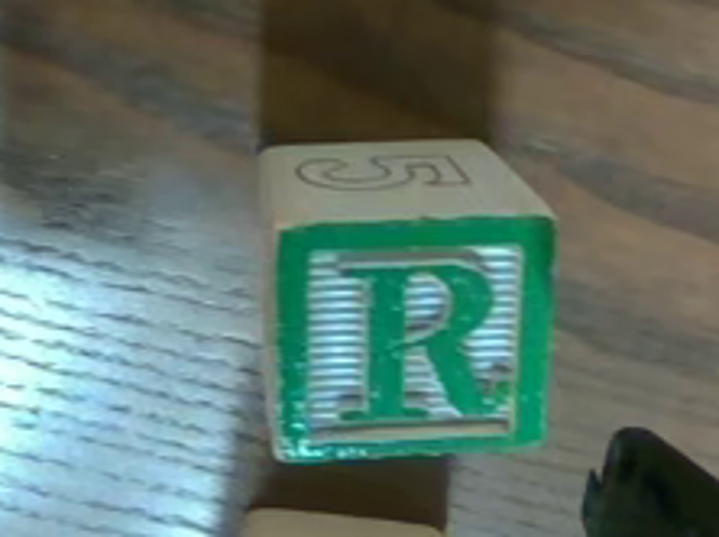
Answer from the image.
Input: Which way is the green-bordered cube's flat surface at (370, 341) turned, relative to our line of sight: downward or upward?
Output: Down.
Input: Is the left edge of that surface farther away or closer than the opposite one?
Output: Closer.
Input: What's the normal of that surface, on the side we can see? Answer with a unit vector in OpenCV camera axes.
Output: (0.17, 0.38, -0.91)
